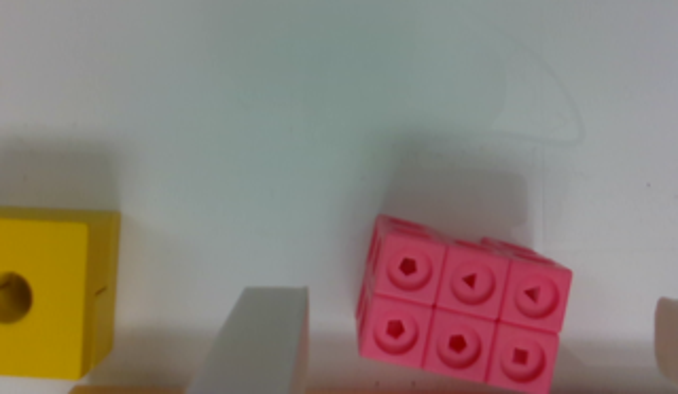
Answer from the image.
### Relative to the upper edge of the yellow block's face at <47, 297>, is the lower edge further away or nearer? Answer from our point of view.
further away

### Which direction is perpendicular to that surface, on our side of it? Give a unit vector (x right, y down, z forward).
(-0.01, 0.08, -1.00)

